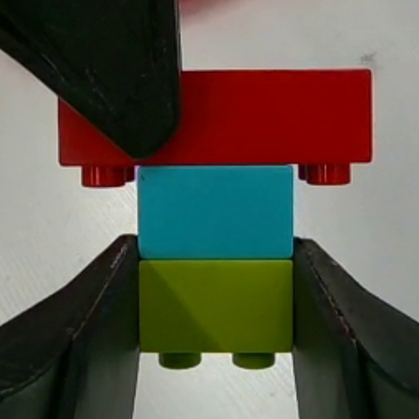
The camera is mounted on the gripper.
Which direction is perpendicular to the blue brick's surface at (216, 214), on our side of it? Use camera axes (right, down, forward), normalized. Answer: x=-0.05, y=0.16, z=-0.99
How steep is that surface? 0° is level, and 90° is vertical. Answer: 36°
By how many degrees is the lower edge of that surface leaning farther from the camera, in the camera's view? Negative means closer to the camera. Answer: 9
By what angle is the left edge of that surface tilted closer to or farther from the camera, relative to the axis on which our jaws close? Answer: farther by 2°
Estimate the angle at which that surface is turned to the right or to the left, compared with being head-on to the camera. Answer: left by 3°
